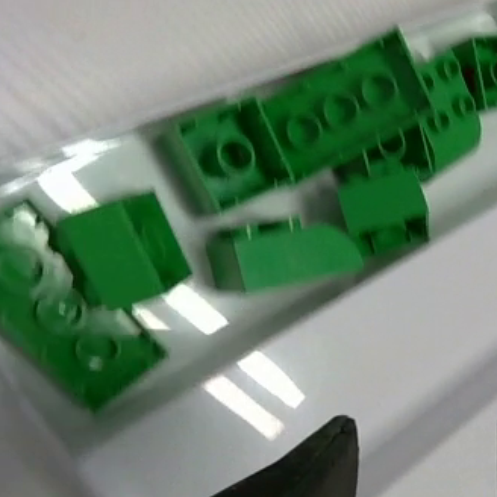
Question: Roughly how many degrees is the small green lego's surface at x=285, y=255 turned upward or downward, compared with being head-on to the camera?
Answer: 0 deg.

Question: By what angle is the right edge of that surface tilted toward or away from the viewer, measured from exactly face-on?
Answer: Away by 22 deg.

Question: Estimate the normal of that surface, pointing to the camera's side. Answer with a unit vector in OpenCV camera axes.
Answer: x=0.33, y=-0.02, z=-0.94

